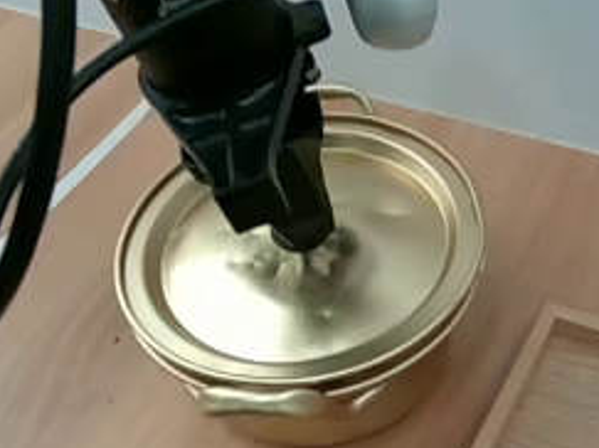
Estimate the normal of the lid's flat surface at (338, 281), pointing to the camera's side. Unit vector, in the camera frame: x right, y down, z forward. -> (-0.16, -0.73, -0.66)
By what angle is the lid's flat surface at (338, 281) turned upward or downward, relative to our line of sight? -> 44° up
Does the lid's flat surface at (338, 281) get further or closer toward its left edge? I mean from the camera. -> Further
